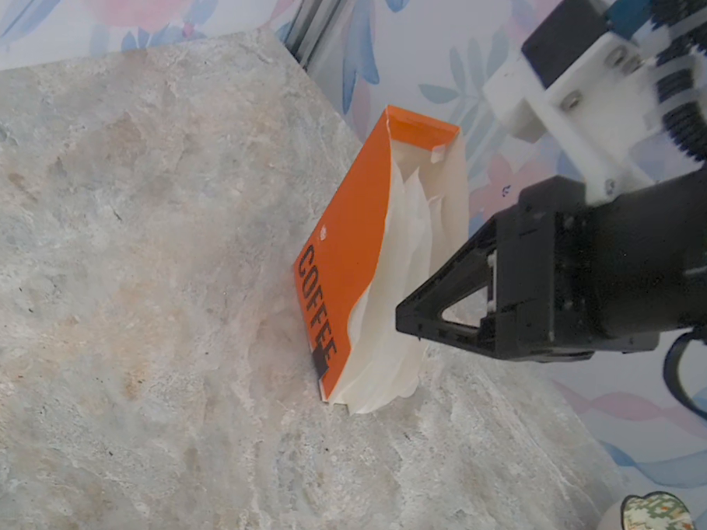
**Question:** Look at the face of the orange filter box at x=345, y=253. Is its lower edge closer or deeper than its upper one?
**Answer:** closer

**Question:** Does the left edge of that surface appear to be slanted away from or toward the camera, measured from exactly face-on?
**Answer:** away from the camera

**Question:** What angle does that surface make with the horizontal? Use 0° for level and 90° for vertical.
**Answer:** 86 deg

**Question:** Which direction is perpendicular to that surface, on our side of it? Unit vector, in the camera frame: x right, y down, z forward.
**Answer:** [-0.84, -0.14, -0.53]

